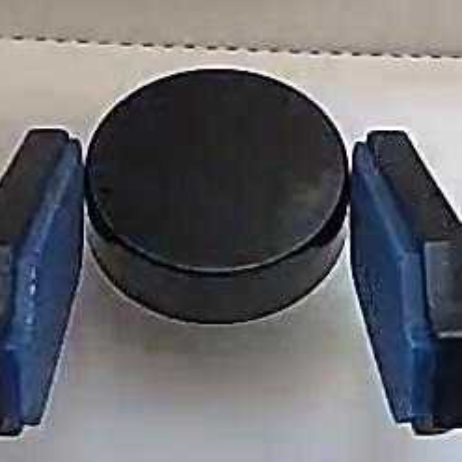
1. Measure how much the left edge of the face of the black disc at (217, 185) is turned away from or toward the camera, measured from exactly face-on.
1° toward
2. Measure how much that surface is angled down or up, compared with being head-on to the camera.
31° up
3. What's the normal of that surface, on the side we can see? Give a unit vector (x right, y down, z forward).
x=0.02, y=-0.49, z=-0.87
